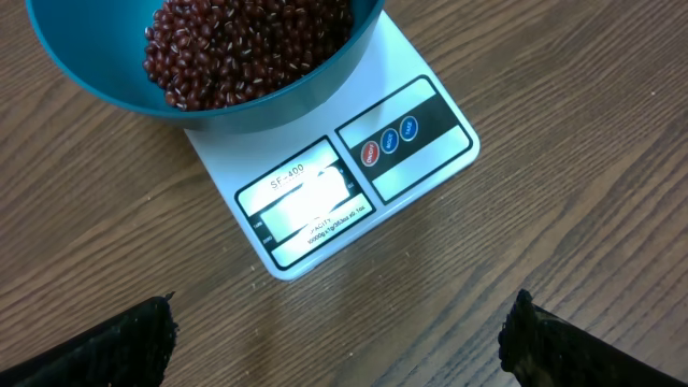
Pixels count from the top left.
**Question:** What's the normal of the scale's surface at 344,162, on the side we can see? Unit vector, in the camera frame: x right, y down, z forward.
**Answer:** (-0.02, -0.13, -0.99)

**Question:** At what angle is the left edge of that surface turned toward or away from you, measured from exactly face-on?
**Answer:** 1 deg away.

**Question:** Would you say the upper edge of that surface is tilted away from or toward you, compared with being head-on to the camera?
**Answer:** Away.

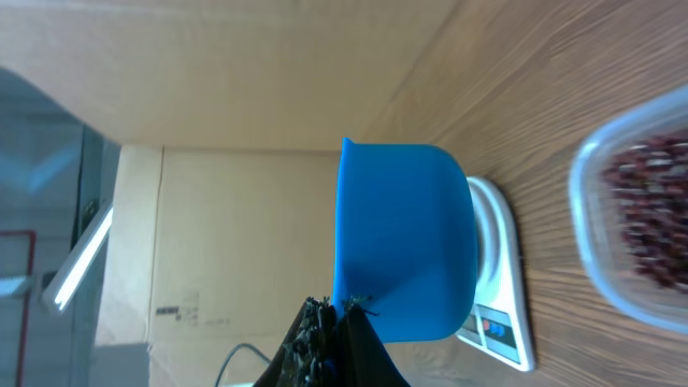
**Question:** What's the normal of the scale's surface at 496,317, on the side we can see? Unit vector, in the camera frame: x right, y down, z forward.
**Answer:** (-0.97, 0.13, -0.21)

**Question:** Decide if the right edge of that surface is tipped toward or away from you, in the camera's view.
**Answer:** Toward.

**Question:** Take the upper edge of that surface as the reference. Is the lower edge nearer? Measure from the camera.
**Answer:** No.

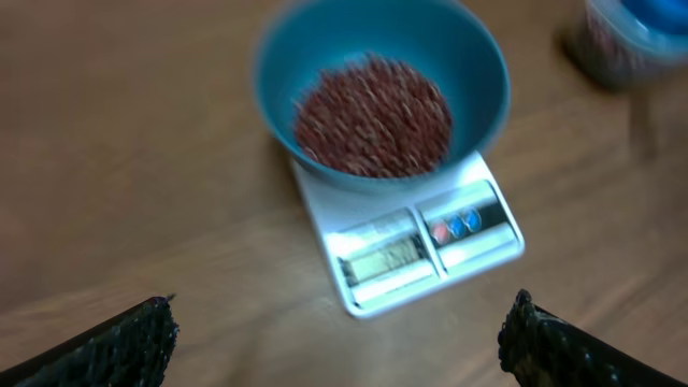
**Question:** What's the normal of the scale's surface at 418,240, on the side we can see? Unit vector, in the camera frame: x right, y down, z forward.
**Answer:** (0.07, -0.29, -0.95)

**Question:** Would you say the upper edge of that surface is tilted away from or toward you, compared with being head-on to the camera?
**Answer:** Away.

